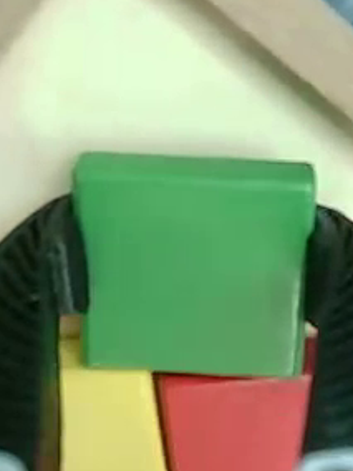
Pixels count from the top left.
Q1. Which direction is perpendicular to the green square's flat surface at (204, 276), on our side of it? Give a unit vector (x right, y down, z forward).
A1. [-0.08, 0.52, -0.85]

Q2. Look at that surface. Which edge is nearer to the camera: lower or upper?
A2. Upper.

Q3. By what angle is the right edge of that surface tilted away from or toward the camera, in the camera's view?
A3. Toward by 3 degrees.

